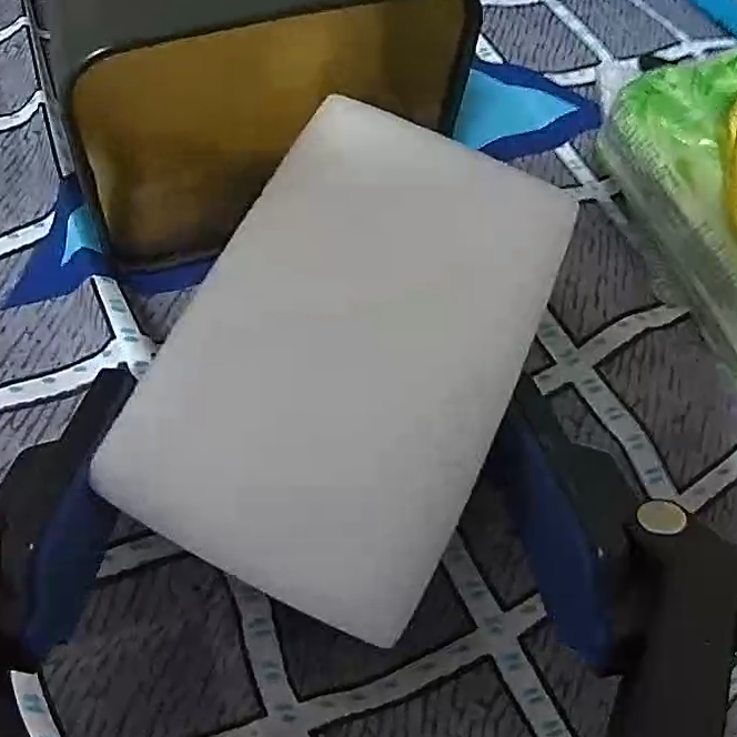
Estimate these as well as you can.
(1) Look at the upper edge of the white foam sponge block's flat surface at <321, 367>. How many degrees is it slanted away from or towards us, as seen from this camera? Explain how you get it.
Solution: Normal (right, down, forward): [0.13, -0.30, -0.95]
Result: Away from us by 17 degrees
